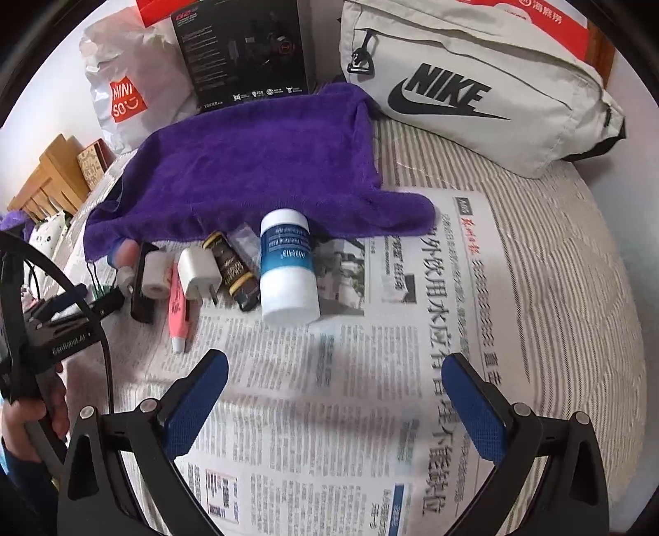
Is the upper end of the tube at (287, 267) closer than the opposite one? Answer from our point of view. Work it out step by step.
Ends: upper (282, 208); lower (293, 326)
Axis, lower to upper (right, down, forward): [-0.15, -0.88, 0.45]
Result: no
